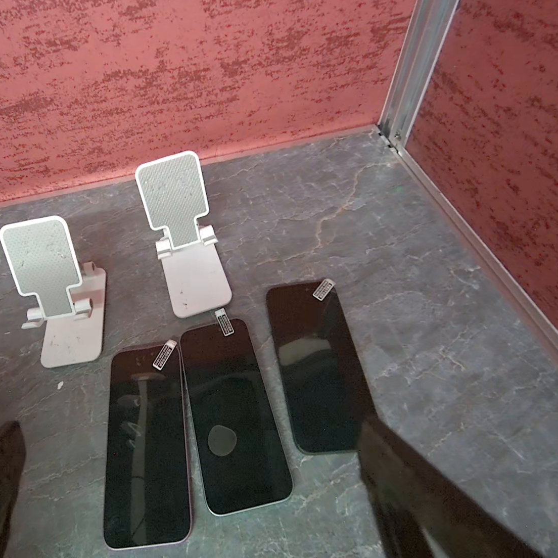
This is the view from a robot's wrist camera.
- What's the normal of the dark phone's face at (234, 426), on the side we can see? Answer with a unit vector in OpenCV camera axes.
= (0.07, -0.54, -0.84)
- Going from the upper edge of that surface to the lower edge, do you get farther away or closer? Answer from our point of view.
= Closer
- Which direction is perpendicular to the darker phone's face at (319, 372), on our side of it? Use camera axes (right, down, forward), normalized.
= (0.03, -0.53, -0.85)
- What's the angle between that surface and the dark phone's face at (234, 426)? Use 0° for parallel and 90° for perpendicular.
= 2 degrees
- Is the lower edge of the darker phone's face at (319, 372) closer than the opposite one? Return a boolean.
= True
